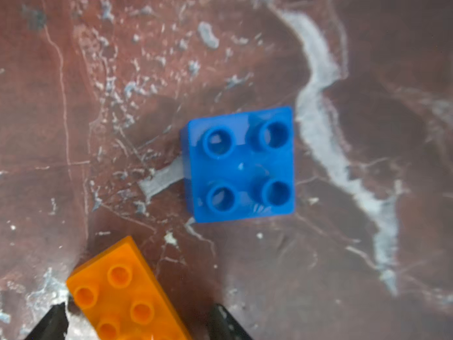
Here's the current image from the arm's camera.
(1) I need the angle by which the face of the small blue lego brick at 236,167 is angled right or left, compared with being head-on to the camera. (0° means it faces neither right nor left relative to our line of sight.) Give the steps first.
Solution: Normal (right, down, forward): [0.34, 0.04, -0.94]
Result: 22° right
